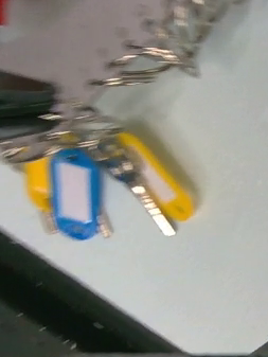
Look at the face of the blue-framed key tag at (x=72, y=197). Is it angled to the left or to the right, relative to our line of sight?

Left.

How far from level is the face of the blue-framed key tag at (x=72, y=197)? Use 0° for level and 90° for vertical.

5 degrees.

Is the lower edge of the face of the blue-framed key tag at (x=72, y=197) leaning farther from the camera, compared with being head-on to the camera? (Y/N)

Y

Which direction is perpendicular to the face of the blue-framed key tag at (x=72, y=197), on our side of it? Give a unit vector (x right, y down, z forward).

(-0.47, 0.33, -0.82)

